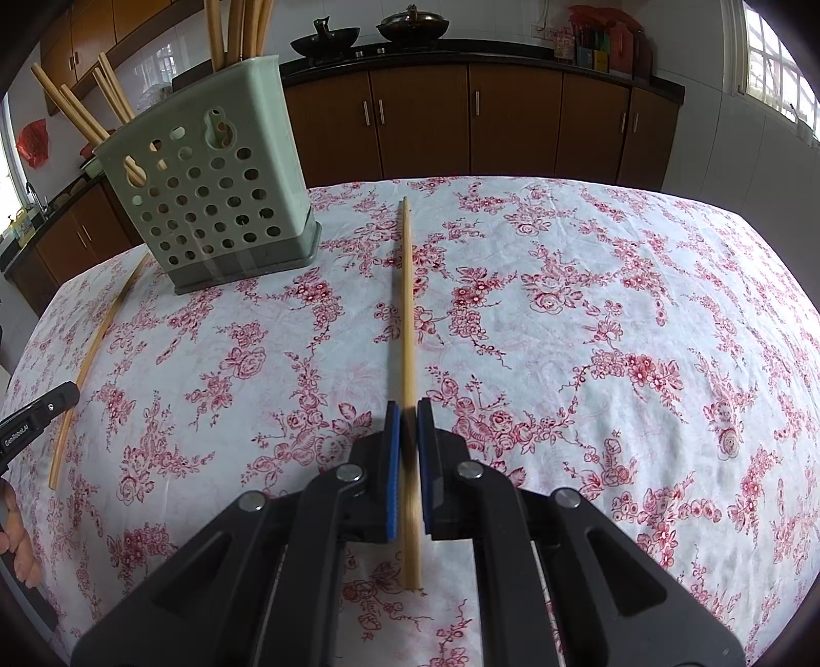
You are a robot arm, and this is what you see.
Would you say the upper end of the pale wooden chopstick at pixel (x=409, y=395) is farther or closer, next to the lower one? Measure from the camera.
farther
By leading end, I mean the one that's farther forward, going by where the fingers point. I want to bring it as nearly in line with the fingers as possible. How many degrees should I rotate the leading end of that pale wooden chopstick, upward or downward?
turn it 36 deg downward
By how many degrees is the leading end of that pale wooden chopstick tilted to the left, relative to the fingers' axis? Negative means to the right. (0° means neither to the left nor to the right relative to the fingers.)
1
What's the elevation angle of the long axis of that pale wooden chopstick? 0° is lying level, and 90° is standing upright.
1 deg
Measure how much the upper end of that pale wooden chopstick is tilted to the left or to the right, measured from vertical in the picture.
1 deg to the left
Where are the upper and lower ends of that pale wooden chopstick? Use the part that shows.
(x=406, y=197) and (x=411, y=589)
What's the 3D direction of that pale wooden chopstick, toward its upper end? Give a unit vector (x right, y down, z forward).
x=-0.01, y=-0.78, z=0.63
